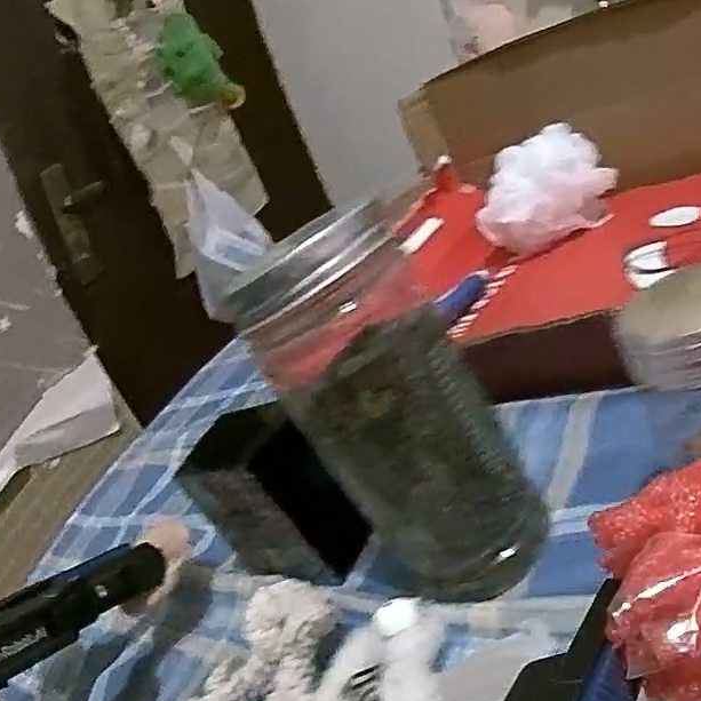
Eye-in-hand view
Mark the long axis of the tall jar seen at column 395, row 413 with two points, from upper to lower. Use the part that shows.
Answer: column 293, row 233 and column 513, row 583
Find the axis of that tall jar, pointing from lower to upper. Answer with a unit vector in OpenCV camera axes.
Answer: x=-0.52, y=-0.81, z=-0.29
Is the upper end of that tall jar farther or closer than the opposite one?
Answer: Closer
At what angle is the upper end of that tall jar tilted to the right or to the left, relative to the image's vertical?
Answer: 32 deg to the left
